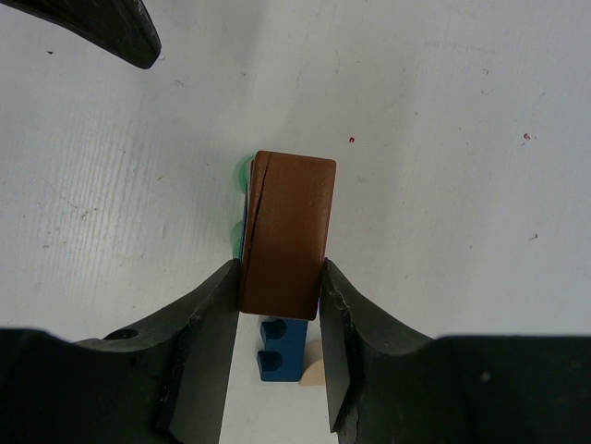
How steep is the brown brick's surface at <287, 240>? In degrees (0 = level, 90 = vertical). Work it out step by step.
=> Normal (right, down, forward): [0.05, 0.08, -1.00]
Up: [0.21, 0.14, -0.97]
Result: 10°
